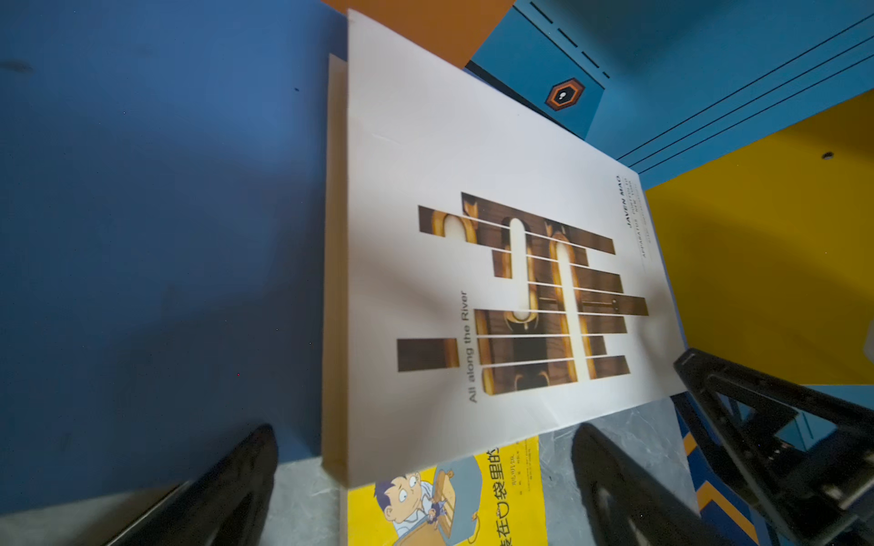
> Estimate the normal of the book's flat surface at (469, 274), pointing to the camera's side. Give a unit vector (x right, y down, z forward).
(0.58, -0.25, -0.78)
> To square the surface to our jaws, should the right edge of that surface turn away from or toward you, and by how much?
turn it toward me by 33°
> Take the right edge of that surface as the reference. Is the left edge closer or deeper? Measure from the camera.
closer
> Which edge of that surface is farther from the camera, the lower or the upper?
upper
